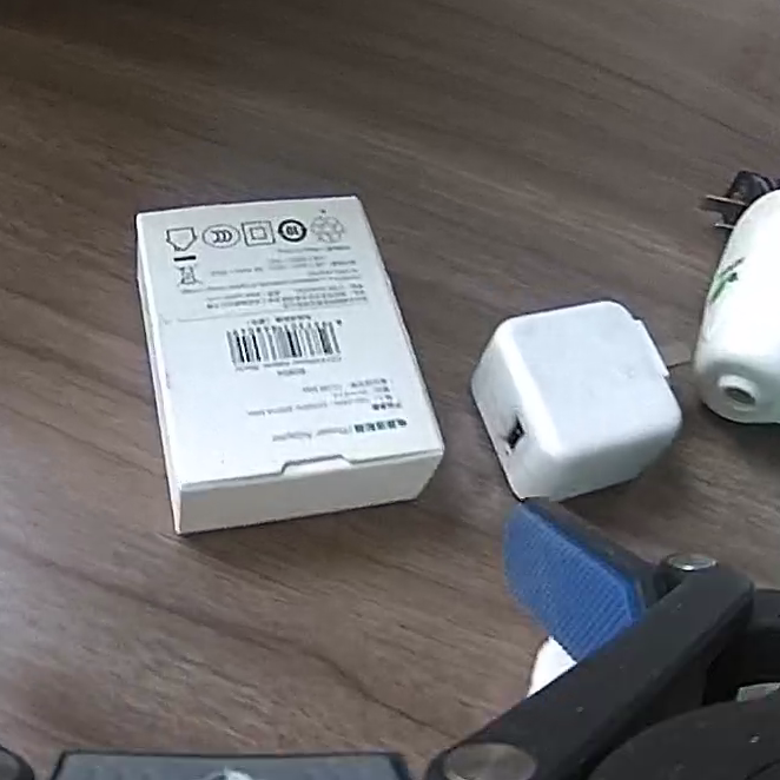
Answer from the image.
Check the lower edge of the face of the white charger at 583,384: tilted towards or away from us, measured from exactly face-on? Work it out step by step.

Normal (right, down, forward): x=0.17, y=-0.49, z=-0.86
Result: towards

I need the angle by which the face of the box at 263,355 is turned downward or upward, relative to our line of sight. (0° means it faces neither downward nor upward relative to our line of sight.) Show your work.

Normal (right, down, forward): x=0.21, y=-0.50, z=-0.84
Result: 33 deg up

